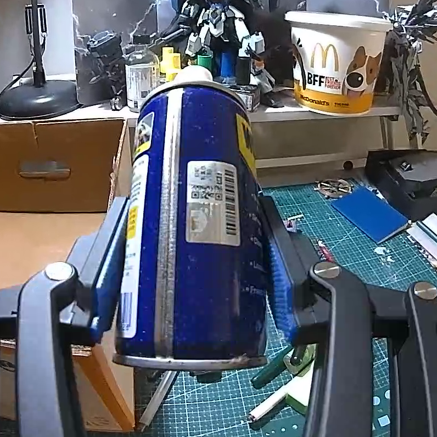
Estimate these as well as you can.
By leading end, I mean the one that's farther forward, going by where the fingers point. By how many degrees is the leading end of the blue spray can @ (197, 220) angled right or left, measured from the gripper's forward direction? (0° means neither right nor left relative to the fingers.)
2 deg right
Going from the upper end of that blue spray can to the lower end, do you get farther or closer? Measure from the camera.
closer
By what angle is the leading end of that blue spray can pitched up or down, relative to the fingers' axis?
35 deg up
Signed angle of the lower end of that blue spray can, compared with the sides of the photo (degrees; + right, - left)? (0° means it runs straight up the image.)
-1
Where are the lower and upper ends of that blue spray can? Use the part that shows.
(193, 371) and (200, 66)
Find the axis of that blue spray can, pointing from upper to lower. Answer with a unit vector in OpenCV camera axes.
[0.01, 0.92, -0.39]
